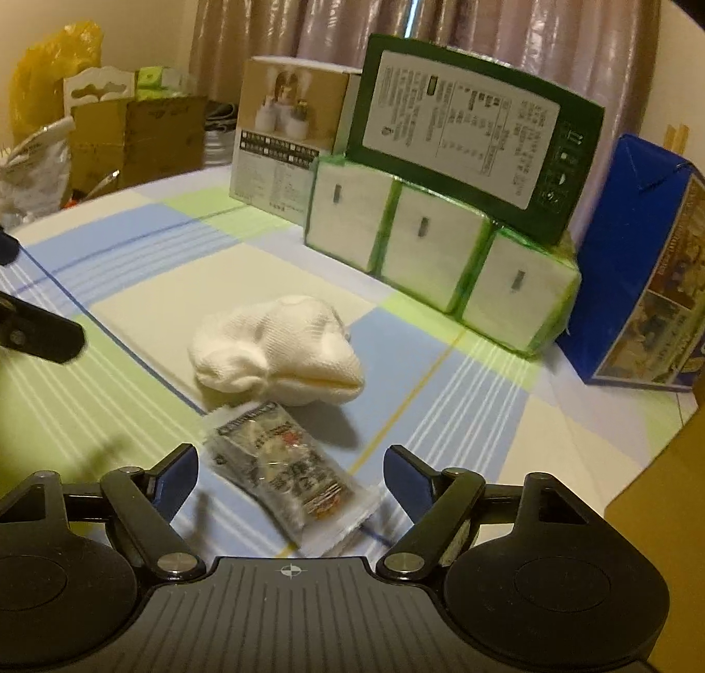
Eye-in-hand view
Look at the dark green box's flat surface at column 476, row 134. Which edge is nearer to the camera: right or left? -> Right.
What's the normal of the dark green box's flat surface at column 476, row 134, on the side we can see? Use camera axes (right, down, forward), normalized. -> x=-0.47, y=0.41, z=-0.78
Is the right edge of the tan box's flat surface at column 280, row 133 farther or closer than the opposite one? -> Closer.
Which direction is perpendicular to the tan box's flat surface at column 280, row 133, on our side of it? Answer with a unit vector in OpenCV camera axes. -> x=-0.47, y=0.42, z=-0.78
